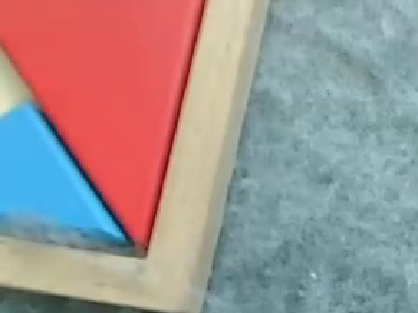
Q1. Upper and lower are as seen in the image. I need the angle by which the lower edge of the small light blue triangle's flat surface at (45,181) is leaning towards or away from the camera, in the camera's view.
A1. 17 degrees towards

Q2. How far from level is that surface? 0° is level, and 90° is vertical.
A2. 2 degrees

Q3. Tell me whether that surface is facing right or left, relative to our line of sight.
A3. left

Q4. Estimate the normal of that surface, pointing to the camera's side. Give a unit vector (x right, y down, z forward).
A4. [-0.30, -0.31, -0.90]

